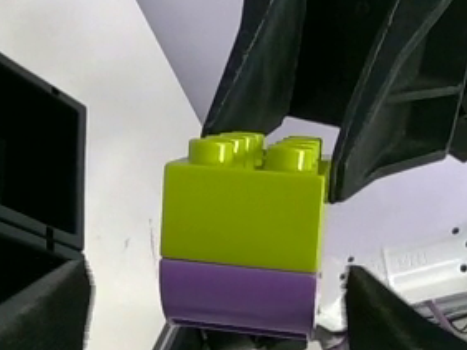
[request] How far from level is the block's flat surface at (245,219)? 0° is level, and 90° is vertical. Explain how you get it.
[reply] Normal (right, down, forward): (-0.15, 0.12, -0.98)
Up: (0.87, -0.28, -0.41)
Result: 76 degrees
